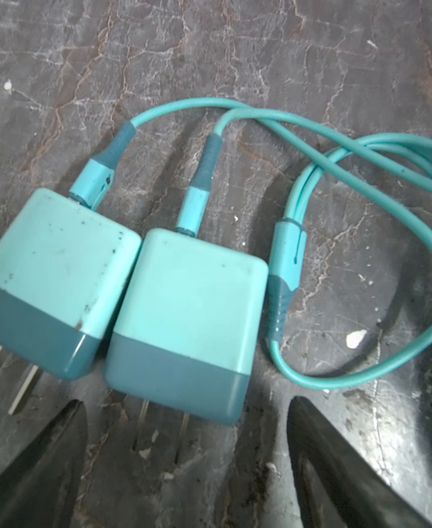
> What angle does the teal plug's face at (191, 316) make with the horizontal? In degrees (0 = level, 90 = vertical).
2 degrees.
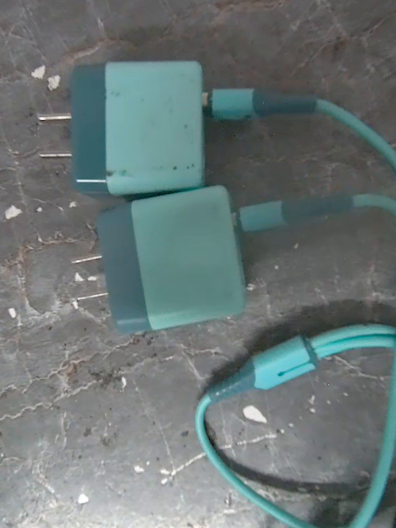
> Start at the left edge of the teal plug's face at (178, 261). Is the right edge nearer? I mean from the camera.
Yes.
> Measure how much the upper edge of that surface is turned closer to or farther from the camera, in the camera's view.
Closer by 1 degree.
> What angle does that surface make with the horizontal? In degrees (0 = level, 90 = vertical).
1 degree.
